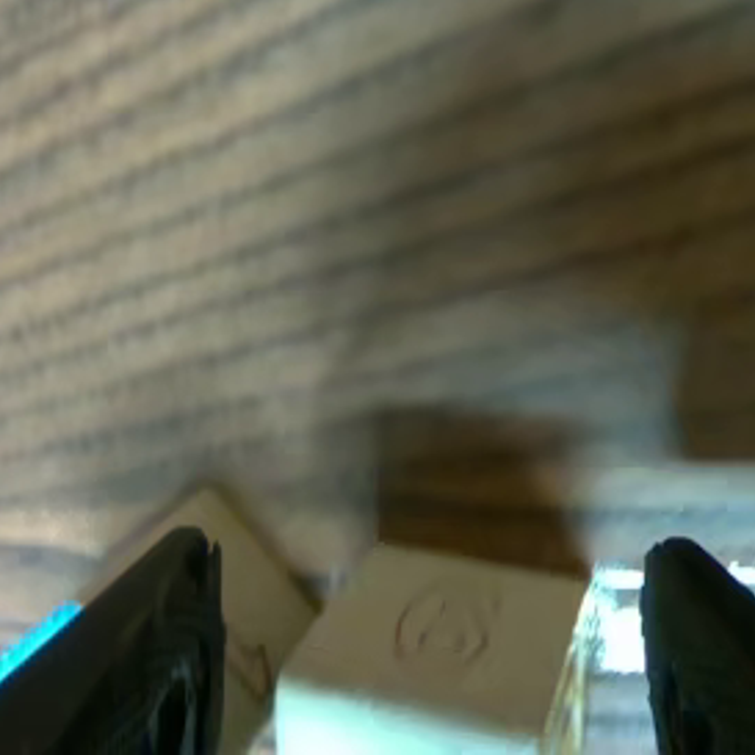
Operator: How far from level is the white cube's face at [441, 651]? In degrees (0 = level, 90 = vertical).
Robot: 85°
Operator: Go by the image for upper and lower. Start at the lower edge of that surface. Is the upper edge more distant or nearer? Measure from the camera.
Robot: more distant
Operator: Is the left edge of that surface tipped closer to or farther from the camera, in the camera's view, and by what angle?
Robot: 2° closer
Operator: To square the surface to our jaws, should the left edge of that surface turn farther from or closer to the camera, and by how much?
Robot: turn it 1° farther from the camera
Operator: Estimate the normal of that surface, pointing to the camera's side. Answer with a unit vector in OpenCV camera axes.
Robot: (-0.01, -0.88, -0.47)
